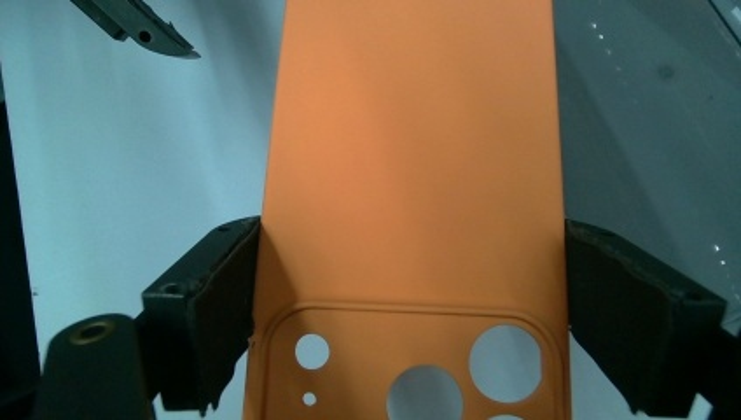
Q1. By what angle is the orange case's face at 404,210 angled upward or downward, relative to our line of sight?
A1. Up by 12 degrees.

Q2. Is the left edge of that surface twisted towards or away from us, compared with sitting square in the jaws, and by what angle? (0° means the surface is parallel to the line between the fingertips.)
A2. Away by 1 degree.

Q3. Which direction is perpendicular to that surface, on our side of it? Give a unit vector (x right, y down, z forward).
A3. (0.00, -0.21, -0.98)

